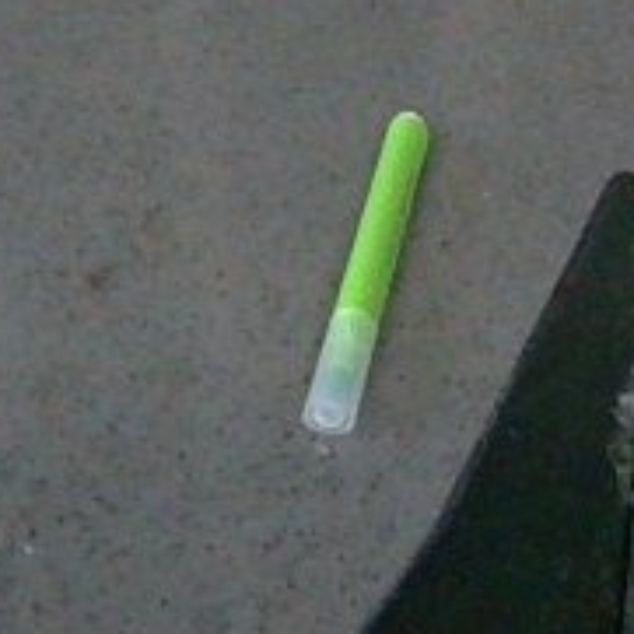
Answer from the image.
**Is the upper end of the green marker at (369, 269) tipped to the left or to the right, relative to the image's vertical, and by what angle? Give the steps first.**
Ends: upper (413, 113); lower (323, 434)
Result: to the right by 16°

